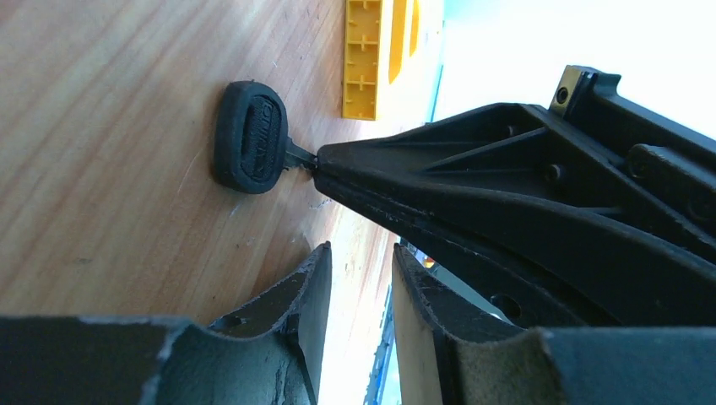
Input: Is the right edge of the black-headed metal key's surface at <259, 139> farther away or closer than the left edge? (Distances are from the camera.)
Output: Farther away.
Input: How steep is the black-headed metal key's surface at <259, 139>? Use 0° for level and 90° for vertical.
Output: 5°.
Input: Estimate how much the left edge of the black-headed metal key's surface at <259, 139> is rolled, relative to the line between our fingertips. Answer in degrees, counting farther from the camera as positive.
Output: -69
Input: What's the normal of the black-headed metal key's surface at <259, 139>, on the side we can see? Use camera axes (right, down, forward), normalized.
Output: x=0.93, y=0.15, z=-0.33
